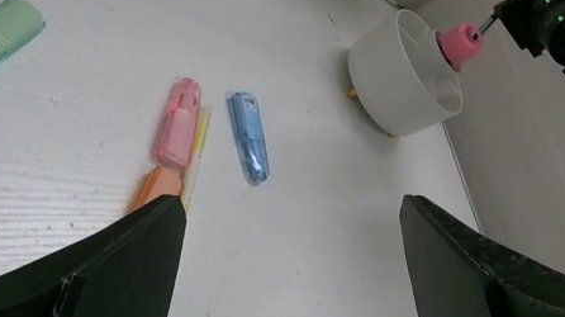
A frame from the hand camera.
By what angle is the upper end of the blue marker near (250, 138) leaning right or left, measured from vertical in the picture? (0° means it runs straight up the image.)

left by 11°

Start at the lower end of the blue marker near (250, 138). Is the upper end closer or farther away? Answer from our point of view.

farther away

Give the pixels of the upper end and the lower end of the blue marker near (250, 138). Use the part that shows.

(241, 91) and (259, 185)

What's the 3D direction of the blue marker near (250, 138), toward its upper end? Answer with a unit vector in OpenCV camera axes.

x=-0.20, y=-0.94, z=0.27

